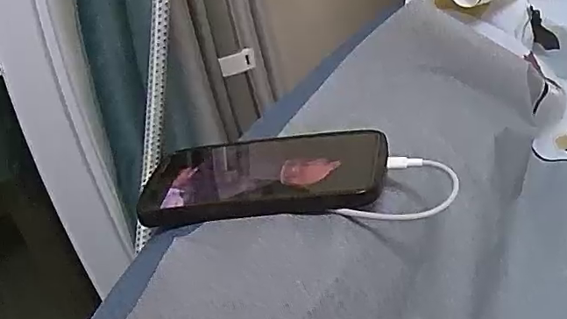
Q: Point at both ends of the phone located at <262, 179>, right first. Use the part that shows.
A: <390, 167> and <136, 195>
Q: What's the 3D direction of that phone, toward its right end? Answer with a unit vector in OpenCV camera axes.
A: [0.98, -0.07, -0.21]
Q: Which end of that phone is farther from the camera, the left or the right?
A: Left
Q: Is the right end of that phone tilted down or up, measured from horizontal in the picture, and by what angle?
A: Up by 6 degrees
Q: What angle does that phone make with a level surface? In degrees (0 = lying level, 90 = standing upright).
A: 10 degrees
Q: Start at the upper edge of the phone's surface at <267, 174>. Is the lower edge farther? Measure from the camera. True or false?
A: False
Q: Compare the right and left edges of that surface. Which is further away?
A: Left
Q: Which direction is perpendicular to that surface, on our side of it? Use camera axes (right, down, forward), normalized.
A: [-0.17, -0.85, -0.49]
